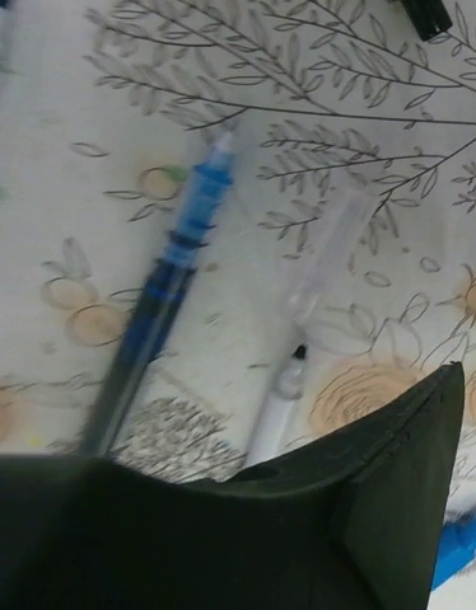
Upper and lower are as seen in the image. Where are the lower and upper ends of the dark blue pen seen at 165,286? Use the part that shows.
90,455 and 233,134

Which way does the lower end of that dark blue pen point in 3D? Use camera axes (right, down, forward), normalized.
(-0.35, 0.84, 0.42)

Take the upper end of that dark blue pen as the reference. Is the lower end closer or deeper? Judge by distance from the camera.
Deeper

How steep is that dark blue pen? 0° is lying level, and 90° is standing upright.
0°

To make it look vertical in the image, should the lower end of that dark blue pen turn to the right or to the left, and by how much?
Turn it 24° right

